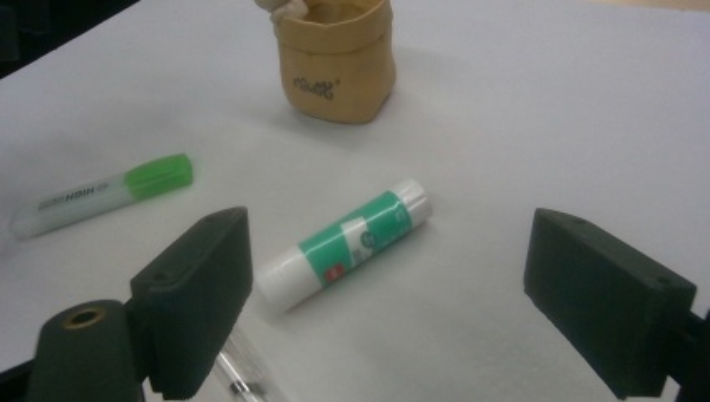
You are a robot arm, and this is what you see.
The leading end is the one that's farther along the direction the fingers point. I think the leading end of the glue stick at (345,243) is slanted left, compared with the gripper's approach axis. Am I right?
no
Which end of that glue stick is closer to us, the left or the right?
left
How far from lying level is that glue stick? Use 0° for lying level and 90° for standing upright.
0°
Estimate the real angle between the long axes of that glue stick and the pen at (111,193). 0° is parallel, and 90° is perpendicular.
14°
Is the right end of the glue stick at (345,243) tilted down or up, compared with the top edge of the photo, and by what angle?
32° up
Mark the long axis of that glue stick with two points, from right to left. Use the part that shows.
(426,193) and (260,295)
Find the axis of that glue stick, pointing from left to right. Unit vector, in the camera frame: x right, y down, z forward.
x=0.84, y=-0.49, z=0.24
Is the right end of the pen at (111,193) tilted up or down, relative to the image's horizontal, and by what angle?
18° up
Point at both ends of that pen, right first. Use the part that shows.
(192,166) and (8,226)
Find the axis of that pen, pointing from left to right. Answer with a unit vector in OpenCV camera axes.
x=0.94, y=-0.33, z=0.10
